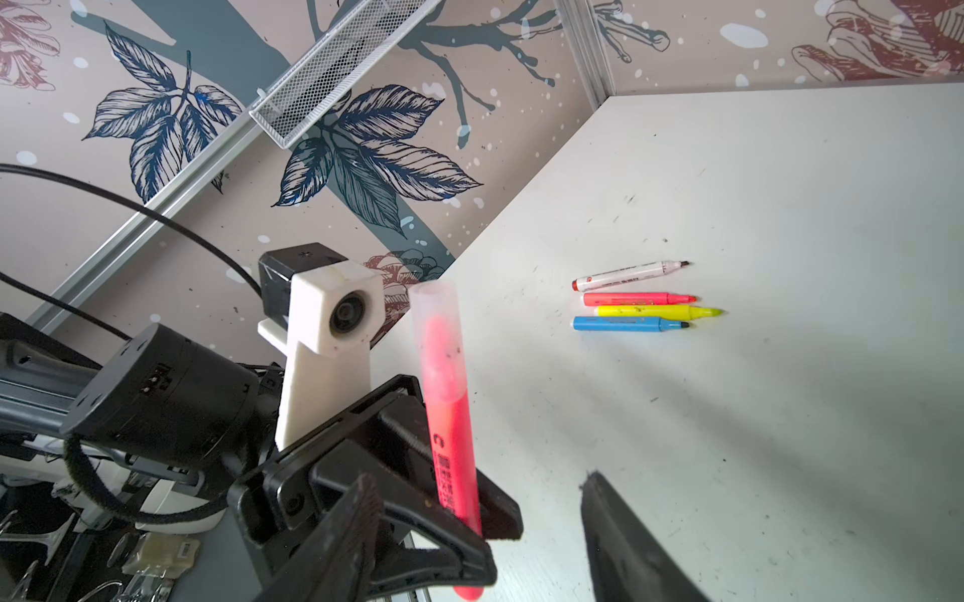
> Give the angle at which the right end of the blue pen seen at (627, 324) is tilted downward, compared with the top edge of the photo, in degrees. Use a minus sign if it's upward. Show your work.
Ends: right (689, 325); left (572, 323)
Result: 1
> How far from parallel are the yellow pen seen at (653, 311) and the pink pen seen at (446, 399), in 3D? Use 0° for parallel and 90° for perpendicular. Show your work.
Ends: right (722, 313); left (594, 310)
Axis, left to right (right, down, forward): [0.80, 0.00, -0.60]
Other ends: upper (431, 281); lower (464, 539)
Other axis, lower to upper: [-0.08, -0.93, -0.36]
Result: 81 deg
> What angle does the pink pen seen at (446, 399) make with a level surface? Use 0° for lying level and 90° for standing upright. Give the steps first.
Ends: lower (464, 539); upper (431, 281)
Axis, upper to lower (right, down, forward): [0.08, 0.93, 0.36]
Up: [-0.54, -0.57, -0.62]
Result: 53 deg
